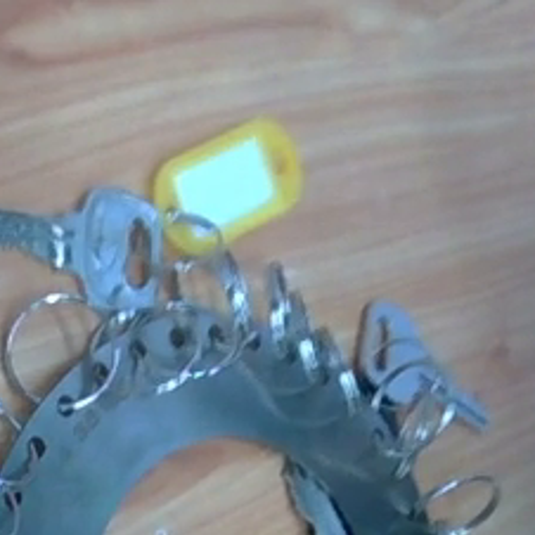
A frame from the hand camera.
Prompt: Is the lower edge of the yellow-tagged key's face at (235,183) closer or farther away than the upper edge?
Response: Closer.

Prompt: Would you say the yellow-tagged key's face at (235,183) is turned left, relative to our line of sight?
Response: No.

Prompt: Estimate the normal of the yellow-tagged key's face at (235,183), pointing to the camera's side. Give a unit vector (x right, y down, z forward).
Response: (0.71, -0.26, -0.66)

